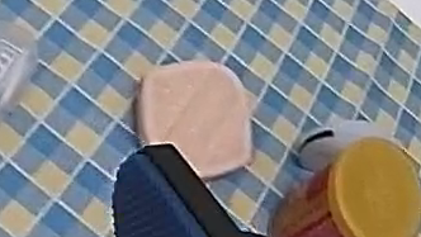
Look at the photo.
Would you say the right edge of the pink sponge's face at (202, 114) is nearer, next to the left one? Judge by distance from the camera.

nope

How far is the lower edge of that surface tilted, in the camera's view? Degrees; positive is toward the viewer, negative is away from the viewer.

28

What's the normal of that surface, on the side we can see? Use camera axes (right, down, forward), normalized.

[0.46, -0.41, -0.79]

